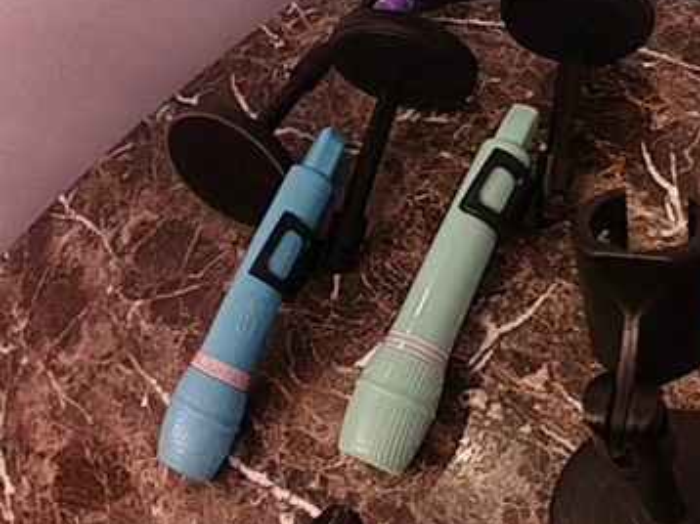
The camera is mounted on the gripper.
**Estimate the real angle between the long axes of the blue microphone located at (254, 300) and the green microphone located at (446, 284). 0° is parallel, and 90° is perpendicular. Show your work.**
Ends: lower (183, 474); upper (337, 132)
Axis, upper to lower (right, down, forward): (-0.41, 0.88, -0.26)
Other ends: upper (530, 107); lower (368, 463)
Other axis, lower to upper: (0.45, -0.85, 0.28)
Result: 4 degrees

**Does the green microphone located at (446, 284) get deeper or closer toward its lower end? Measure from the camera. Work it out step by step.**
Ends: lower (368, 463); upper (530, 107)
Axis, upper to lower (right, down, forward): (-0.45, 0.85, -0.28)
Result: Closer

